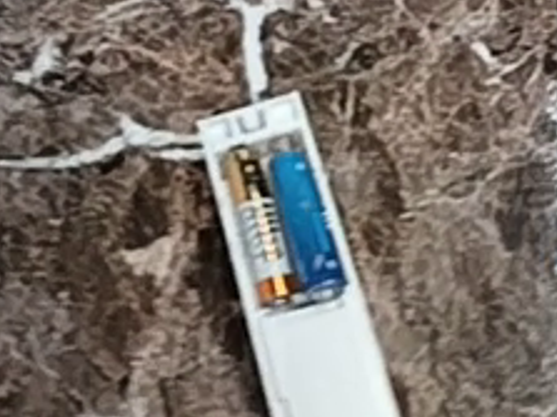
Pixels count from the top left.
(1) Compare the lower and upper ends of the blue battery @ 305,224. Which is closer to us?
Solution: lower
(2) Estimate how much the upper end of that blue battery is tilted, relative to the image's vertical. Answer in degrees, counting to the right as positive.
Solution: -17
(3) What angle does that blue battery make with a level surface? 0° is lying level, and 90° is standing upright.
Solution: 9°
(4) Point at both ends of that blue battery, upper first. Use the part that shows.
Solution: 283,151 and 327,296
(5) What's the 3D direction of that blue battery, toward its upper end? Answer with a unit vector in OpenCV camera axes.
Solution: x=-0.24, y=-0.84, z=0.48
